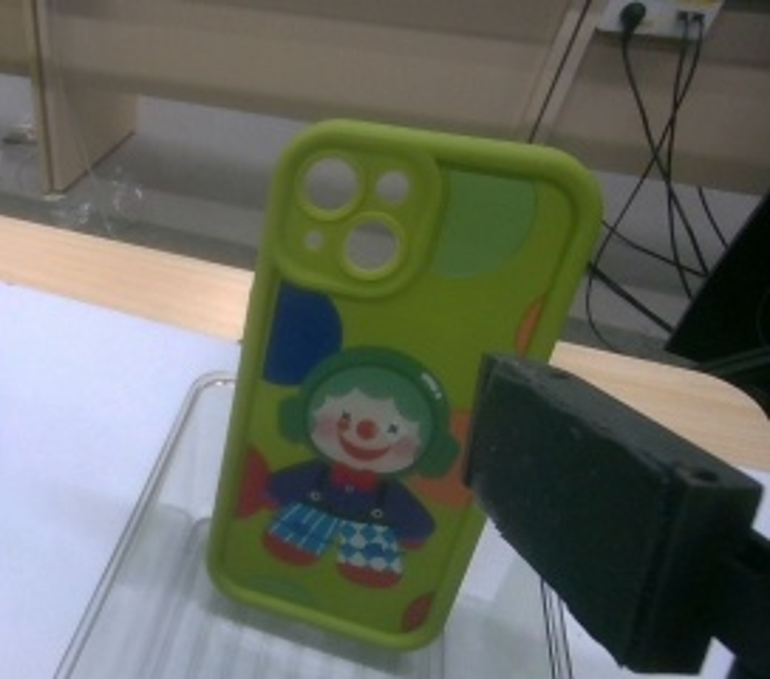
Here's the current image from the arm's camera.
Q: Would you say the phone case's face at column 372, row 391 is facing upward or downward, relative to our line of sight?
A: downward
